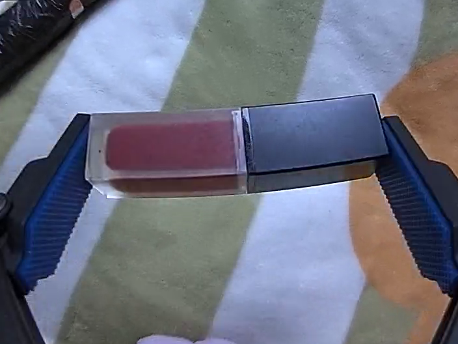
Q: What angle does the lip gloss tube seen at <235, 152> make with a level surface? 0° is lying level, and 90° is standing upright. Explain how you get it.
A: Ends: left <85, 157>; right <385, 132>
Axis, right to left (right, down, forward): x=-1.00, y=0.08, z=0.00
Up: x=-0.03, y=-0.04, z=-1.00
Result: 2 degrees
